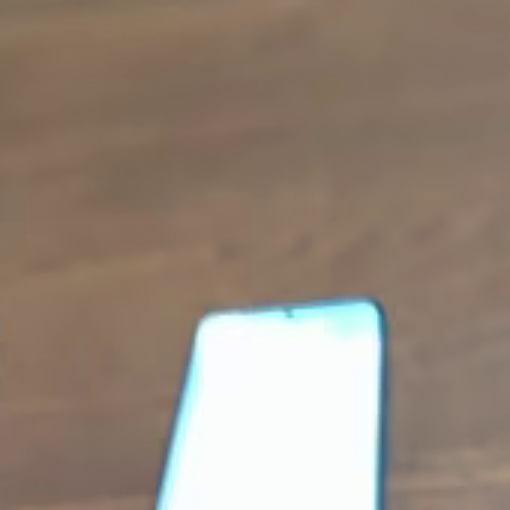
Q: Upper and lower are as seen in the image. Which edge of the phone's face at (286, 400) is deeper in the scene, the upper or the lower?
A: Upper.
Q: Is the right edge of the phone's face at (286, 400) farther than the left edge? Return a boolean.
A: False
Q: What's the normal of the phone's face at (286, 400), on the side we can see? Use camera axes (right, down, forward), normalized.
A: [-0.22, -0.71, -0.67]
